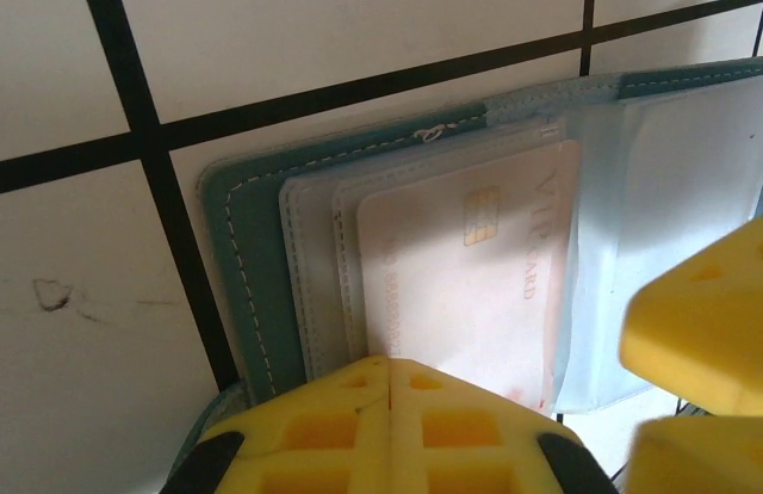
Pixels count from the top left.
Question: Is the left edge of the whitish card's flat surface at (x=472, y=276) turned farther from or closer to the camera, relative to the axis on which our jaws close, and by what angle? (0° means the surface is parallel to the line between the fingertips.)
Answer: 30 deg closer.

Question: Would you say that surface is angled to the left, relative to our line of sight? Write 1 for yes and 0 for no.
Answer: 0

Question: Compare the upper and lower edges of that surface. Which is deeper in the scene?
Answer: Lower.

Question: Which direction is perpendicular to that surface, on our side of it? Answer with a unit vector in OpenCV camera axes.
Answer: x=0.50, y=0.36, z=-0.79

